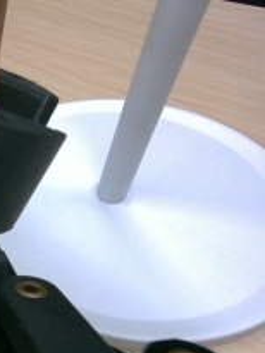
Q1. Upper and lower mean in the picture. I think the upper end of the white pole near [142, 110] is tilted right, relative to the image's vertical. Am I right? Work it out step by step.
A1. Ends: upper [183, 0]; lower [108, 202]
Result: Yes.

